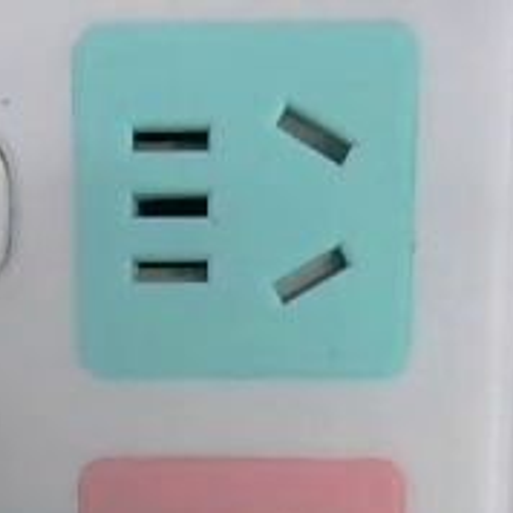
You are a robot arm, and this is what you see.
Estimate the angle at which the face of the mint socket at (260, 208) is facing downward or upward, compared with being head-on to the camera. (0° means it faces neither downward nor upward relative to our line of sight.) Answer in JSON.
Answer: {"direction": "up", "degrees": 14}
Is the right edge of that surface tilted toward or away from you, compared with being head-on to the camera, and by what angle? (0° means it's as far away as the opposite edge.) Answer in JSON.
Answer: {"direction": "away", "degrees": 1}
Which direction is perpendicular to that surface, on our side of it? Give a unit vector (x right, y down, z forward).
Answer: [0.01, -0.21, -0.98]
